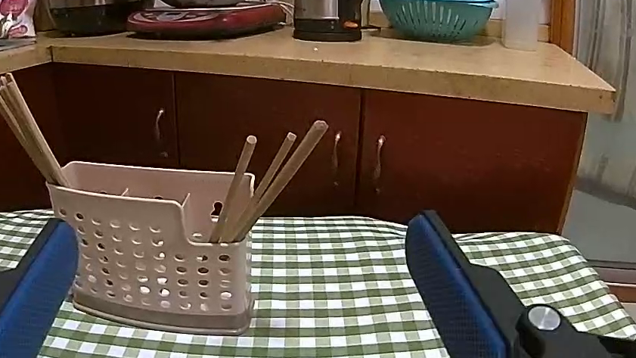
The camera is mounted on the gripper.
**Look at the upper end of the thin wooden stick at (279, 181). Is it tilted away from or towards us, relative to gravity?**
towards us

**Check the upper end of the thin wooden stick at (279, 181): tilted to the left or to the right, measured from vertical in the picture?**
to the right

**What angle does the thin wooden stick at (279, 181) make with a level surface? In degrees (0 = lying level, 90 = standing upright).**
56 deg

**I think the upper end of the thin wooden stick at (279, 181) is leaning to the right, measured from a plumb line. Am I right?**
yes

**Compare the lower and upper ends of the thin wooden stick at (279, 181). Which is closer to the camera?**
the upper end

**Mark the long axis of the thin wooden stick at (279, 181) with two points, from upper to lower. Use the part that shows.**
(325, 122) and (233, 240)

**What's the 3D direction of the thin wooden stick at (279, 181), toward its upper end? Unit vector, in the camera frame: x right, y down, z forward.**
[0.53, -0.63, -0.57]

